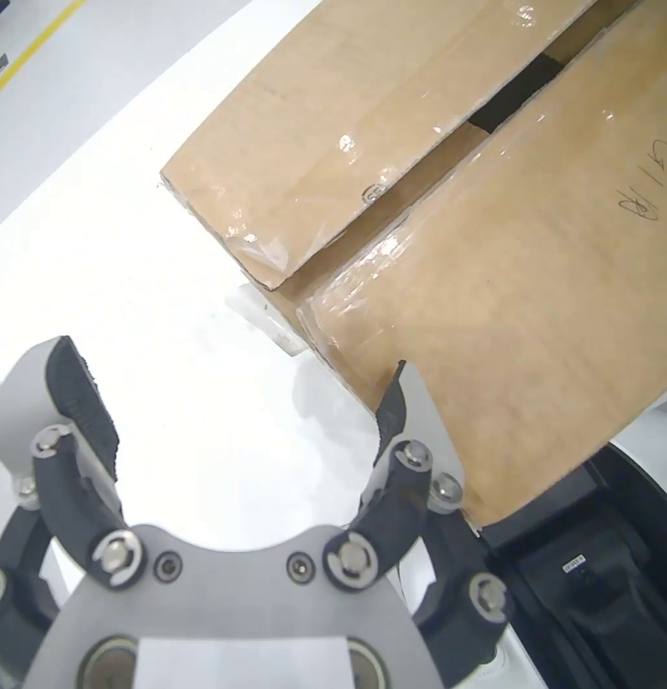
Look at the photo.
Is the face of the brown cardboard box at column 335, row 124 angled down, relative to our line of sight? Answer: Nope.
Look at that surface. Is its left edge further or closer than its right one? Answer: Further.
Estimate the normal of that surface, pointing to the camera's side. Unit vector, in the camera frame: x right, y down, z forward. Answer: (-0.09, -0.12, -0.99)
